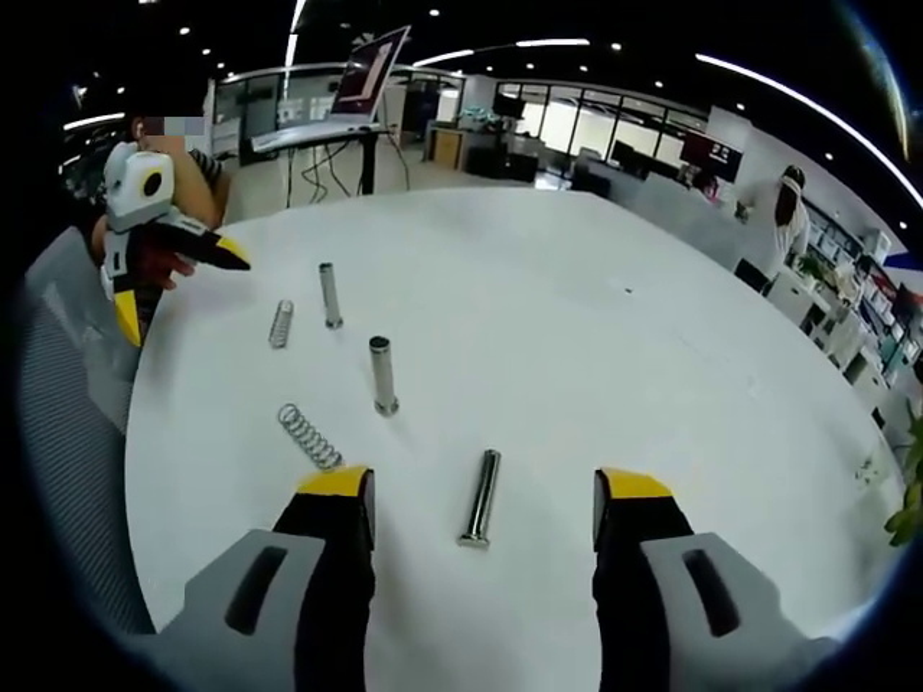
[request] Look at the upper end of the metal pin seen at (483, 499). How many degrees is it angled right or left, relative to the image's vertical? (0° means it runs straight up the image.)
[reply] right by 12 degrees
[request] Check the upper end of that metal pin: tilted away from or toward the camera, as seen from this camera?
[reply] away
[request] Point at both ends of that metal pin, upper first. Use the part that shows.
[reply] (493, 450) and (472, 547)
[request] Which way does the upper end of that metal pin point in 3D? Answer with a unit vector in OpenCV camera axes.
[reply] x=0.24, y=-0.63, z=0.74
